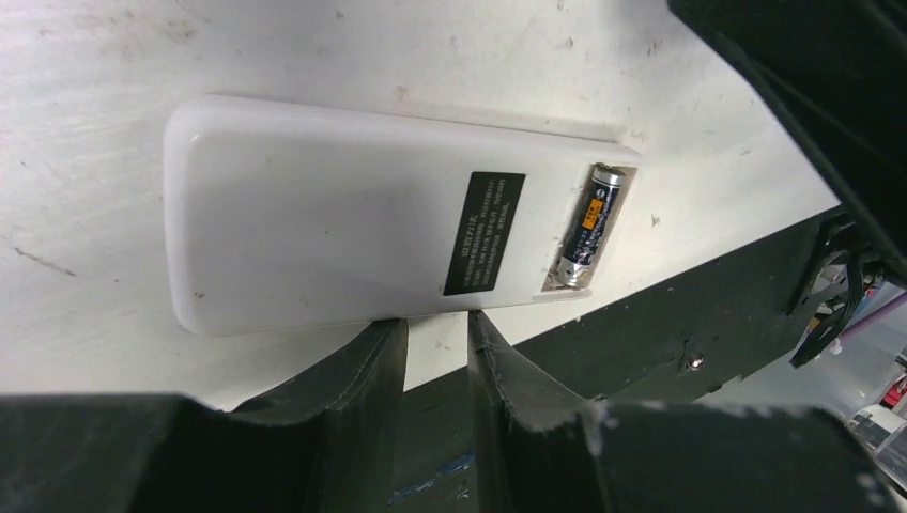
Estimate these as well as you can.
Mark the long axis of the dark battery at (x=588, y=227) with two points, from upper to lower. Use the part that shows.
(x=612, y=167) and (x=565, y=284)
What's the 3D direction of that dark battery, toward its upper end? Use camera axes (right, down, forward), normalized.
(0.23, -0.87, -0.44)
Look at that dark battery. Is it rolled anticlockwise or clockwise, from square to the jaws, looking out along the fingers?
clockwise
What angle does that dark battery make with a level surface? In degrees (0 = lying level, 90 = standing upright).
0°
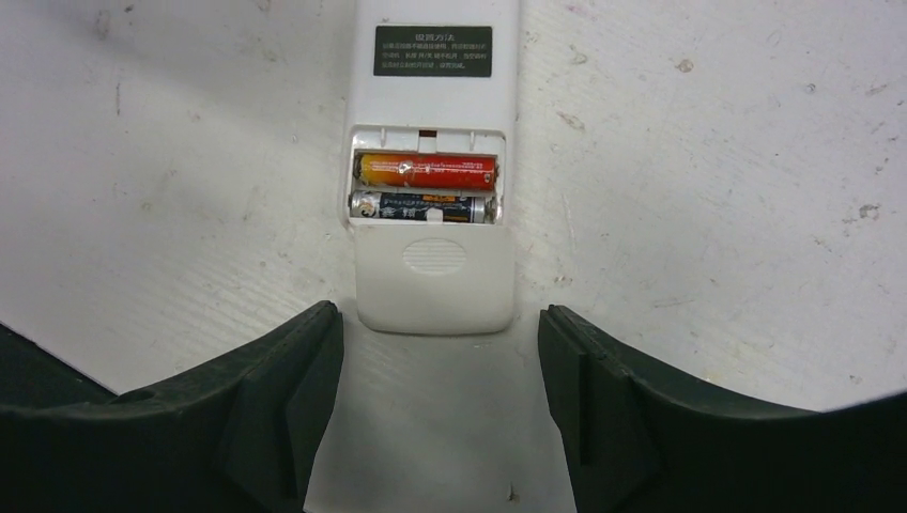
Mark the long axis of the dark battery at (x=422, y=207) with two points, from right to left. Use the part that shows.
(x=492, y=210) and (x=351, y=204)
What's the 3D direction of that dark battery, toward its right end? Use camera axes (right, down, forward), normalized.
(1.00, 0.05, -0.05)
